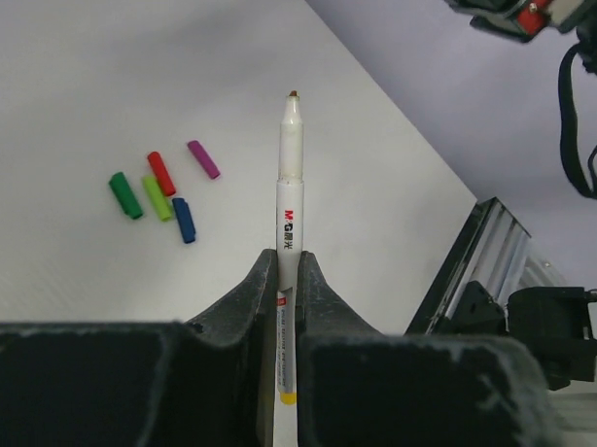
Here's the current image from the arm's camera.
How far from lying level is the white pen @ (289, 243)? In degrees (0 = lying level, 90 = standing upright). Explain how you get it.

Ends: lower (283, 403); upper (294, 91)
Axis, upper to lower (right, down, forward): x=-0.04, y=0.97, z=0.22
Up: x=0.48, y=-0.38, z=-0.79
Result: 35 deg

